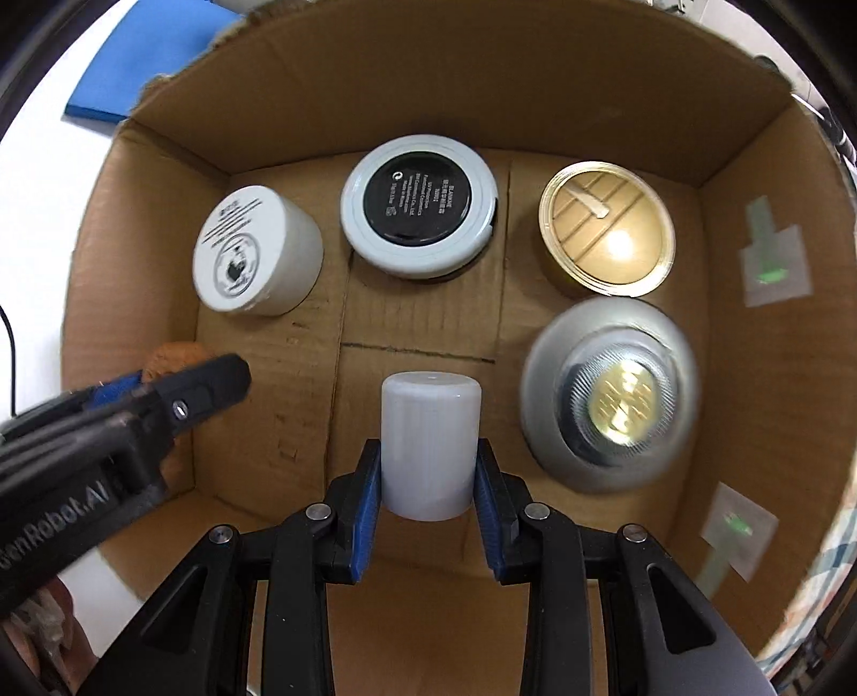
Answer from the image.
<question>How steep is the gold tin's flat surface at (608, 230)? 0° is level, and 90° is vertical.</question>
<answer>2°</answer>
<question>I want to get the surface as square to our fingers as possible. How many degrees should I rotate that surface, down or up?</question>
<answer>turn it 12° down</answer>
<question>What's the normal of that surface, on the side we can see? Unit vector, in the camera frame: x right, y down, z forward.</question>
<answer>[-0.21, 0.00, -0.98]</answer>
